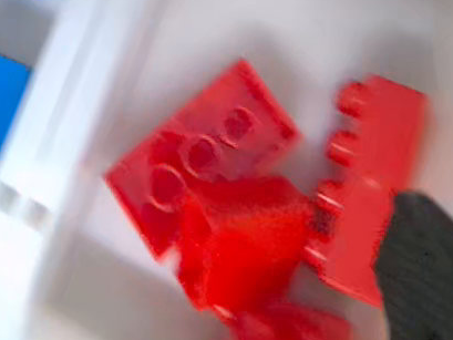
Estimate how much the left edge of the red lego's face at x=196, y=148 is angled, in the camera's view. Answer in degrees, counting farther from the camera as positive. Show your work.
Normal (right, down, forward): x=0.13, y=-0.01, z=-0.99
Result: -5

